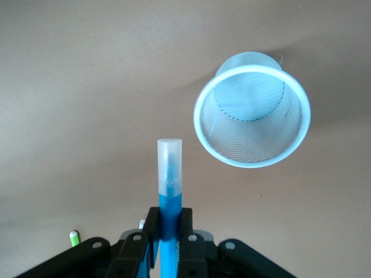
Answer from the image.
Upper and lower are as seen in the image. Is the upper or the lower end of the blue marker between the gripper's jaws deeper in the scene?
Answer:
lower
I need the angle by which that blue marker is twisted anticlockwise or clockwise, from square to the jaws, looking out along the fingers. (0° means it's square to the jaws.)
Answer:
clockwise by 1 deg
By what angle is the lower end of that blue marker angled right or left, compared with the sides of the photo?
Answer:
0 deg
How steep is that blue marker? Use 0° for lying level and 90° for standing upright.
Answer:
19 deg
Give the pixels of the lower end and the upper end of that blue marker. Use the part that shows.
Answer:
(170,277) and (170,139)
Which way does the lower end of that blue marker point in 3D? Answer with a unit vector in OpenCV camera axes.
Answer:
[-0.01, 0.98, 0.18]
